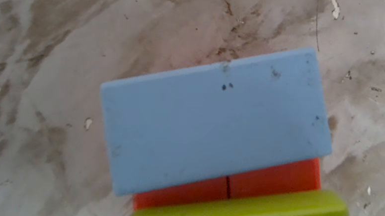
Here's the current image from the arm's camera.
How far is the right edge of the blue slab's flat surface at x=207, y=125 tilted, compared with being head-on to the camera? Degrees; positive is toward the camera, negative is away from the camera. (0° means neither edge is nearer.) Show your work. Normal (right, down, forward): (-0.10, 0.08, -0.99)
Result: 3
